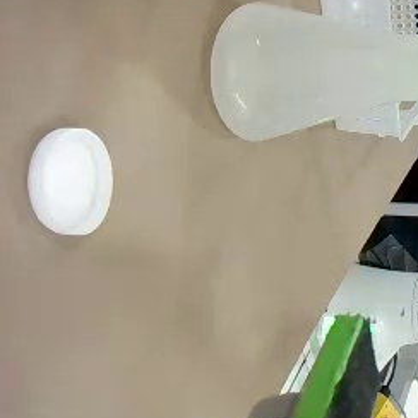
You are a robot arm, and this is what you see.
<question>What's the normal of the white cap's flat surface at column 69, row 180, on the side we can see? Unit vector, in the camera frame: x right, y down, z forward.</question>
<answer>(0.82, 0.03, -0.57)</answer>
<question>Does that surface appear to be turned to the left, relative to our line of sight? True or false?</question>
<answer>False</answer>
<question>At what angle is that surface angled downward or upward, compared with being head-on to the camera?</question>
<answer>1° down</answer>
